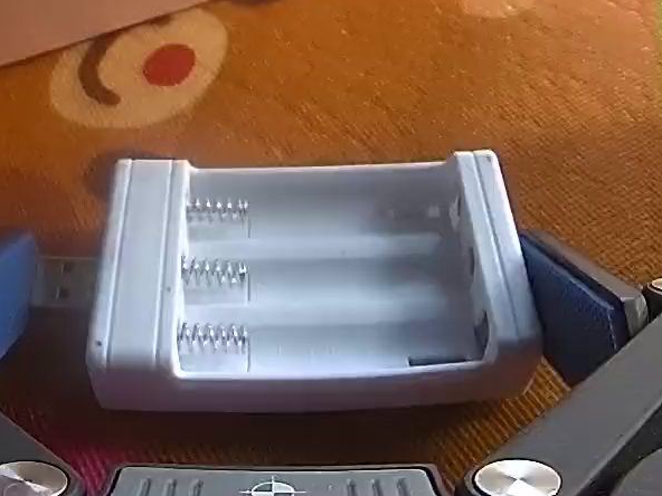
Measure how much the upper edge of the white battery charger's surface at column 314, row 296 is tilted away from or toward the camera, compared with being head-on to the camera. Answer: 26° away from the camera.
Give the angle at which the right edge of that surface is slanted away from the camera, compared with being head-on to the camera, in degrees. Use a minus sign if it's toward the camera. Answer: 2
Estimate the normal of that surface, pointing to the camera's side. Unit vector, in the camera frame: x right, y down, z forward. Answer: [0.04, -0.50, -0.87]
